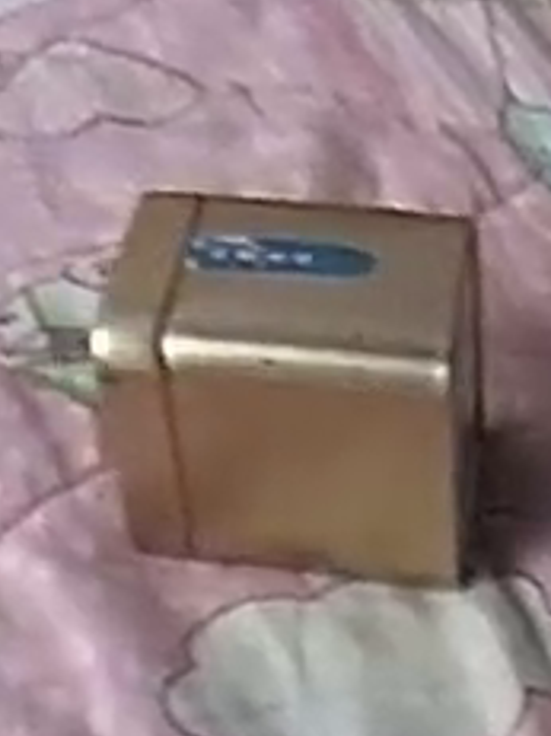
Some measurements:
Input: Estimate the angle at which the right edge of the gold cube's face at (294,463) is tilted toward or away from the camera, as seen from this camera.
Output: Toward the camera by 10°
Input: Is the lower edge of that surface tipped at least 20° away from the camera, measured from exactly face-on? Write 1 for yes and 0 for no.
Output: 1
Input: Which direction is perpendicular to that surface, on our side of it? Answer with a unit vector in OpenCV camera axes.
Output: [-0.14, 0.57, -0.81]
